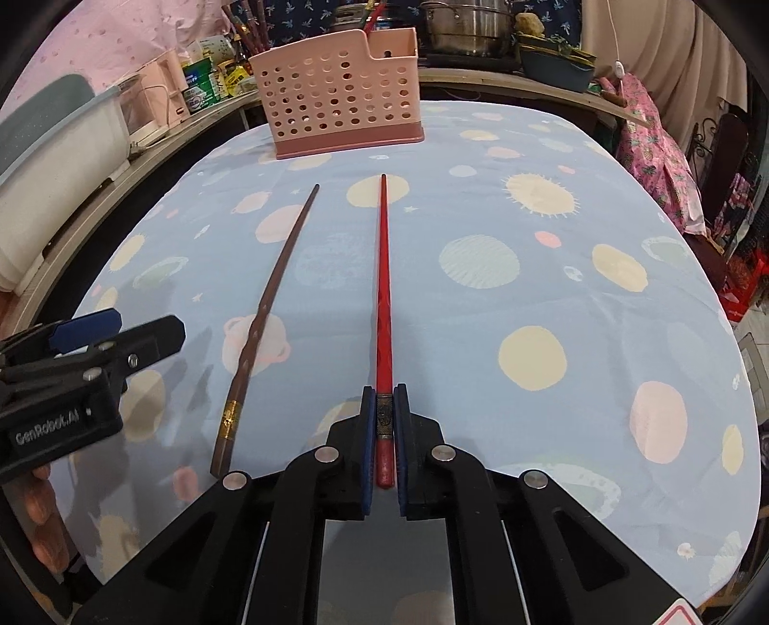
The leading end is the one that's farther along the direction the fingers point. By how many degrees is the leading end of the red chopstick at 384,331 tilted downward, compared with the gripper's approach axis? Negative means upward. -37
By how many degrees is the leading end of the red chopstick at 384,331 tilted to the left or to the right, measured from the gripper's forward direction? to the left by 1°
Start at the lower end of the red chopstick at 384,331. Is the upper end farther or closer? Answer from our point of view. farther
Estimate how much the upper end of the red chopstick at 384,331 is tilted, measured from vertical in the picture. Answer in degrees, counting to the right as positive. 0
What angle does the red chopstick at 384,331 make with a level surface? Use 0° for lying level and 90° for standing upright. 3°
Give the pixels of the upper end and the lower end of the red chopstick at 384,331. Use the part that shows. 383,174 and 385,488
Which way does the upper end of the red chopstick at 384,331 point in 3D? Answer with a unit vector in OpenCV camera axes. [-0.01, -0.76, 0.65]
